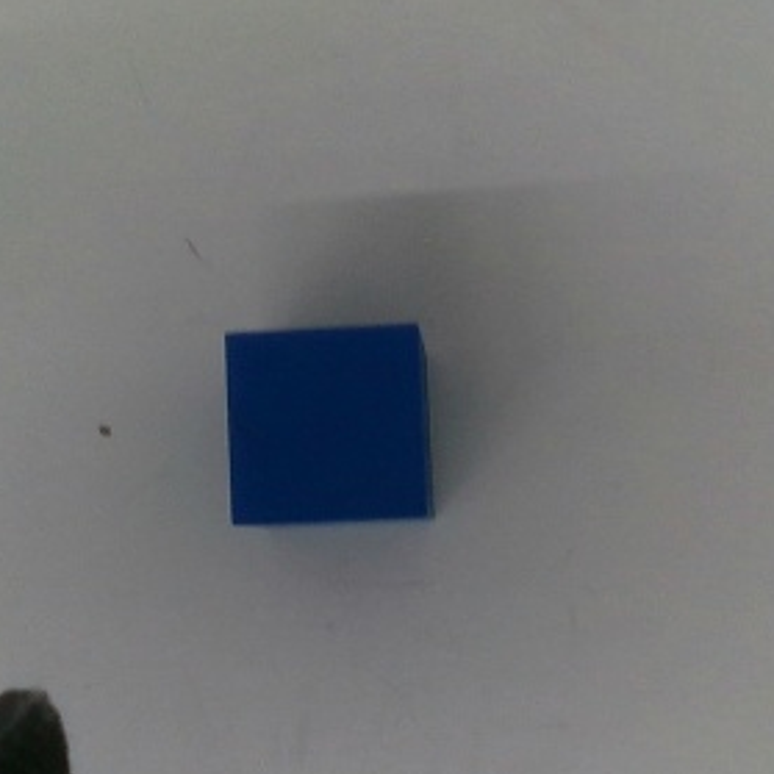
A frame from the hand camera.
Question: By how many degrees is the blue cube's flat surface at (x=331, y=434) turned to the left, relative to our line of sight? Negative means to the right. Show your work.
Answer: Normal (right, down, forward): [-0.06, -0.10, -0.99]
Result: 6

